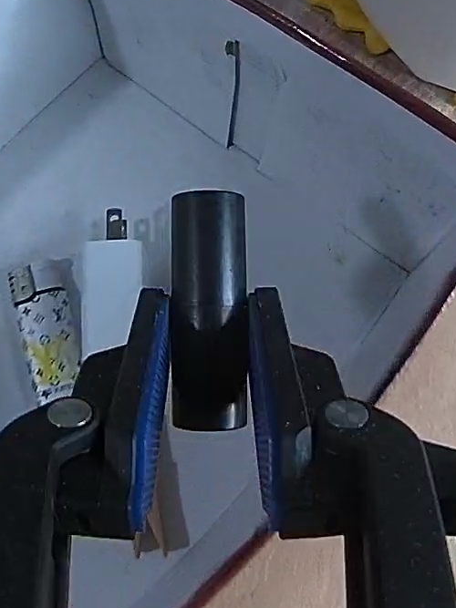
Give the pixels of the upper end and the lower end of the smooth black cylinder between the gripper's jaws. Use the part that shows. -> (206, 190) and (210, 430)
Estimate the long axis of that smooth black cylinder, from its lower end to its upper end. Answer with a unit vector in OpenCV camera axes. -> (-0.02, -0.99, 0.10)
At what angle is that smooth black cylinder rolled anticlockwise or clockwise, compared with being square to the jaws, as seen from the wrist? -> 1° anticlockwise
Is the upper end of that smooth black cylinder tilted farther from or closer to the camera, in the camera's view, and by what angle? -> 5° farther
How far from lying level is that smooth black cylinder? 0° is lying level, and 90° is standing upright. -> 7°
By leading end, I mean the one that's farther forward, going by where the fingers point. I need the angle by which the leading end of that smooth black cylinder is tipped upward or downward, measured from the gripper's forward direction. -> 55° up
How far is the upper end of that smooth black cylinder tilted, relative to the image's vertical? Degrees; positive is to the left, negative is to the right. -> 1
